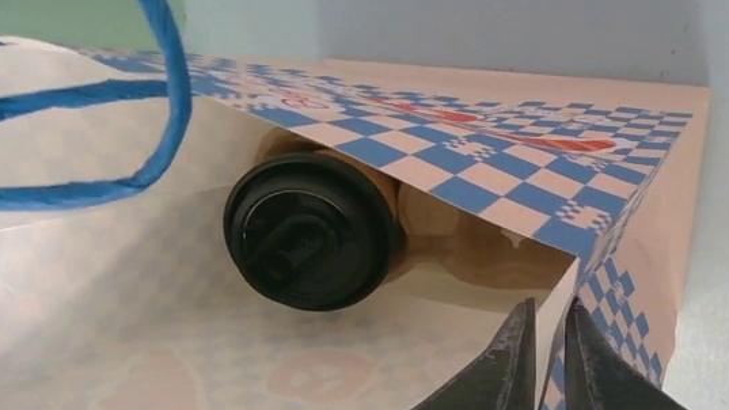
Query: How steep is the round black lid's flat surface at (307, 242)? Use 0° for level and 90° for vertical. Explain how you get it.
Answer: Normal (right, down, forward): (-0.26, 0.24, -0.93)
Up: (-0.55, 0.17, -0.82)
Result: 18°.
